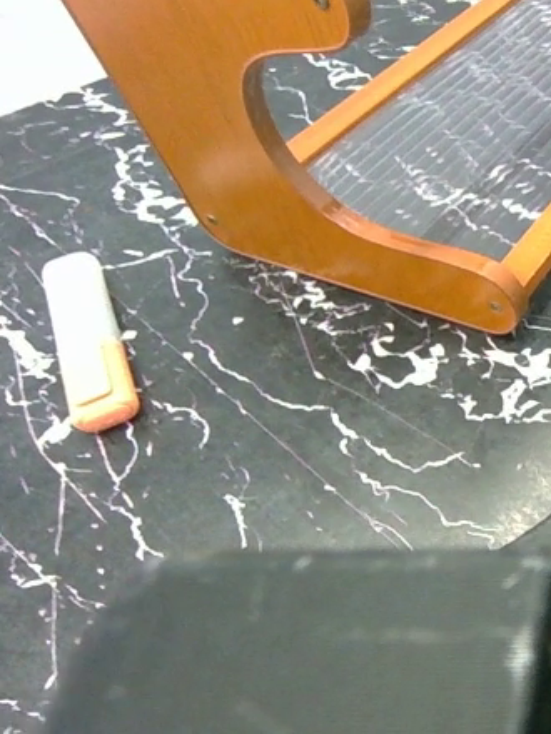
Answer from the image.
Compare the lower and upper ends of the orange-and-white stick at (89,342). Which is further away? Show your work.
Ends: lower (109,429); upper (68,253)
Axis, upper to lower (right, down, forward): [0.25, 0.61, -0.75]
Result: Upper.
